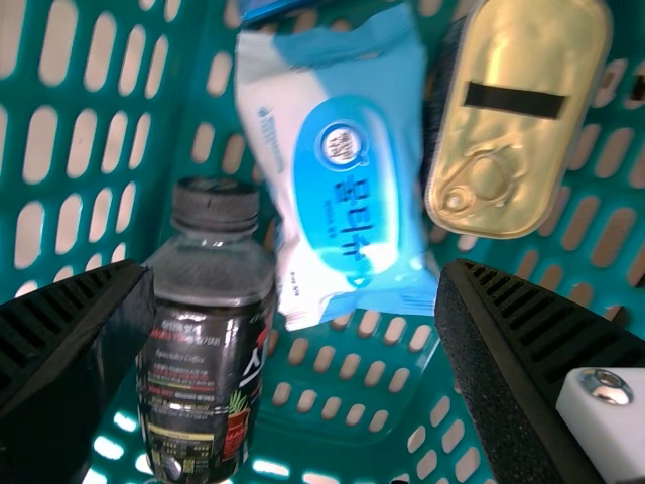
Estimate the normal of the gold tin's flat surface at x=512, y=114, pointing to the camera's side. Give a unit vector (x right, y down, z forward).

(-0.03, 0.33, -0.94)

